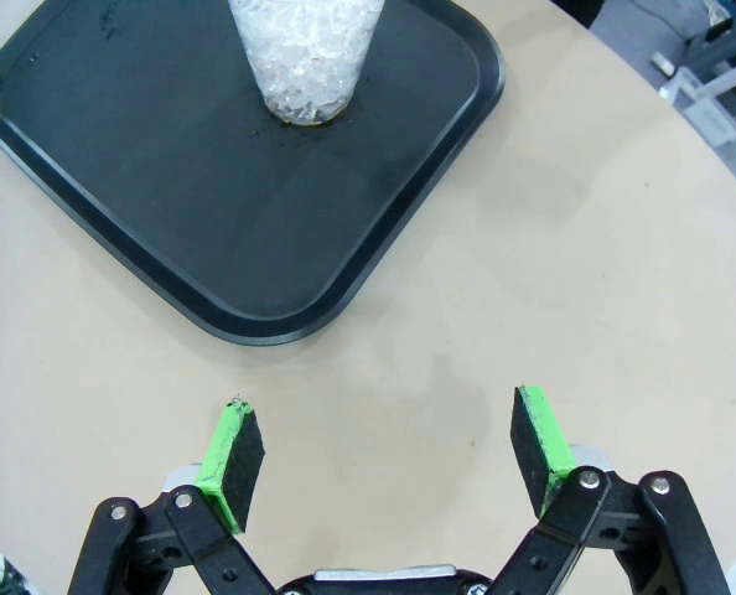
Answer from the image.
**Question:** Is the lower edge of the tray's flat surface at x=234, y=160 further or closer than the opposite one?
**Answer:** closer

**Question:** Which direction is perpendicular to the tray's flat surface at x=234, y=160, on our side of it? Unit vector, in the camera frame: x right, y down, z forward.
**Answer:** [0.10, -0.08, -0.99]

